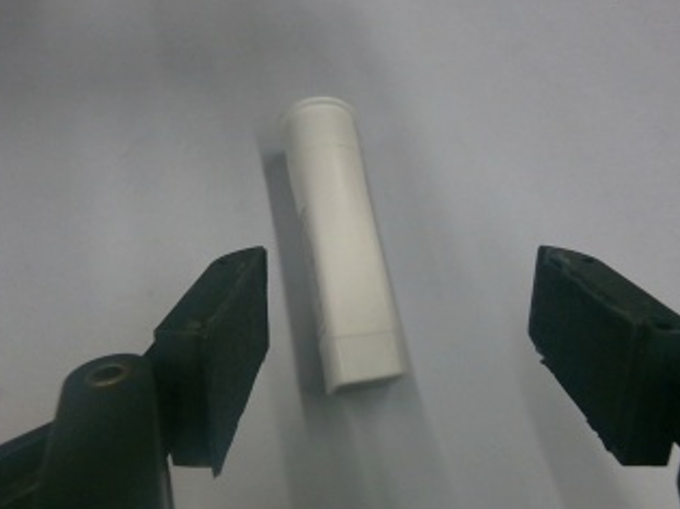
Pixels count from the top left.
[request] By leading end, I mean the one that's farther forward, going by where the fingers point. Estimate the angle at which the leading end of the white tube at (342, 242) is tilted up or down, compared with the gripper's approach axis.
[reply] 50 deg up.
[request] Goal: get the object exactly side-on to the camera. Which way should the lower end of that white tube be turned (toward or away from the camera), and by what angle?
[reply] Turn it 26 deg away from the camera.
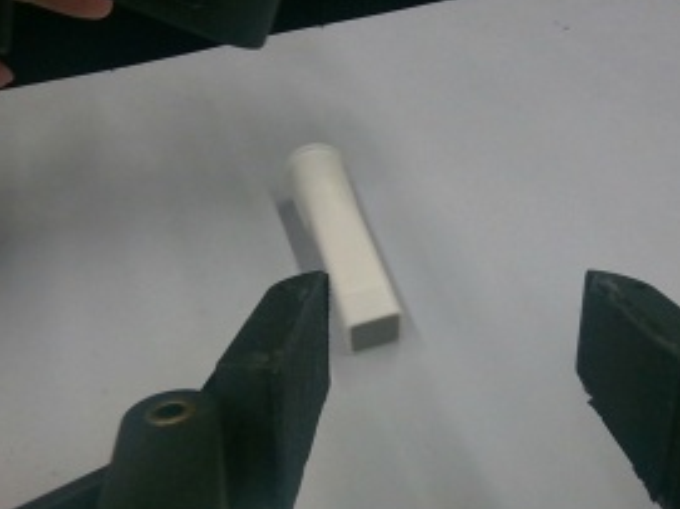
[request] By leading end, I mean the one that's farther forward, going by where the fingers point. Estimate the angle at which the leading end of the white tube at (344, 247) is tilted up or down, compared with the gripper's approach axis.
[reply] 35 deg up.
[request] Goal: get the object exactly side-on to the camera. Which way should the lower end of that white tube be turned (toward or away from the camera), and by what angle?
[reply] Turn it 41 deg away from the camera.
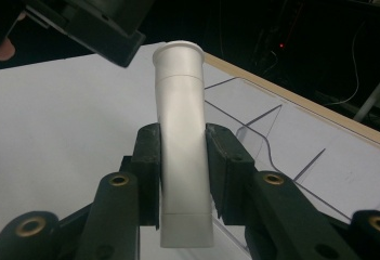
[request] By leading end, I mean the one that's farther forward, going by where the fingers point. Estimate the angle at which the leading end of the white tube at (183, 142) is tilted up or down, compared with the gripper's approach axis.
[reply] 53 deg up.
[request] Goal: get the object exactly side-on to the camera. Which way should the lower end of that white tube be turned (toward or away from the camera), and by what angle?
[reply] Turn it 19 deg away from the camera.
